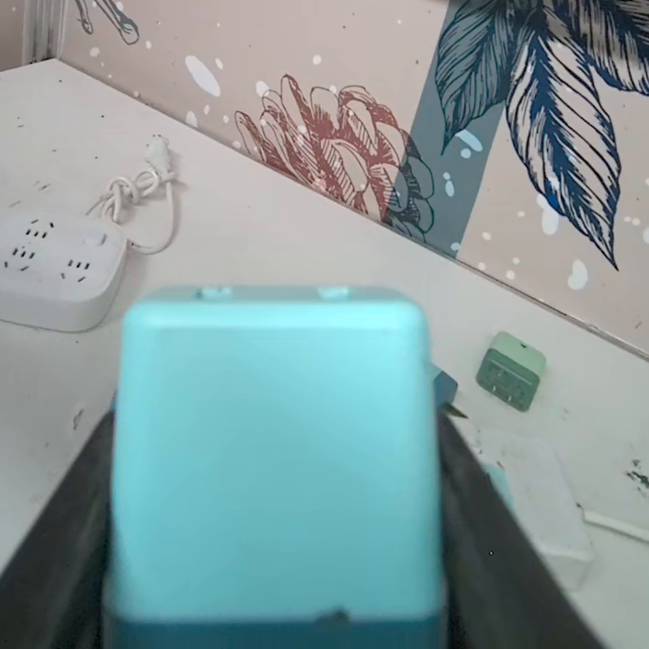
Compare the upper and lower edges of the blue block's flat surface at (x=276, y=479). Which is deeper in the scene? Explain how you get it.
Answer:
Normal (right, down, forward): (0.10, 0.08, -0.99)
Result: lower
